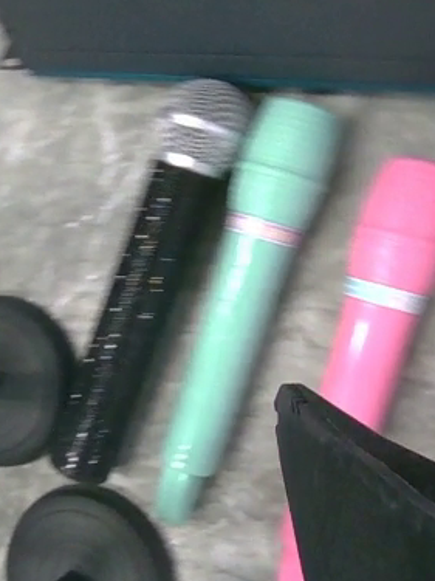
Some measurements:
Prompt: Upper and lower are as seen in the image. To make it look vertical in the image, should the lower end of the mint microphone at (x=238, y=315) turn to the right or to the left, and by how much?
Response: turn it 19 degrees right

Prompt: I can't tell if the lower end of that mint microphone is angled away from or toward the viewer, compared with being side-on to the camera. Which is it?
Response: away

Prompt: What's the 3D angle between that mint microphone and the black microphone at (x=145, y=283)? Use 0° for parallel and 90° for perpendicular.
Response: 3 degrees

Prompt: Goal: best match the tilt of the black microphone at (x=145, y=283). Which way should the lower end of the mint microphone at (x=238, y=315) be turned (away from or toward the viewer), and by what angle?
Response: 0 degrees

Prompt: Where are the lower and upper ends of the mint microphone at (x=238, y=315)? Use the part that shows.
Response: (x=168, y=522) and (x=309, y=102)

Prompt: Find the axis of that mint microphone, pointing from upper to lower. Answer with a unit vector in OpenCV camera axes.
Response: x=-0.30, y=0.94, z=0.14

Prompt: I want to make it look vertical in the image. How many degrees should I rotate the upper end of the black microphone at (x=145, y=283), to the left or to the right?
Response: turn it 20 degrees left

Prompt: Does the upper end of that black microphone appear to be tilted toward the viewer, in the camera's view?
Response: yes

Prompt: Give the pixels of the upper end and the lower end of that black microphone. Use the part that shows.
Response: (x=217, y=80) and (x=74, y=480)

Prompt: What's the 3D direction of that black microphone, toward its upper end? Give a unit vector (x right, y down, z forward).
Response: x=0.35, y=-0.92, z=-0.15

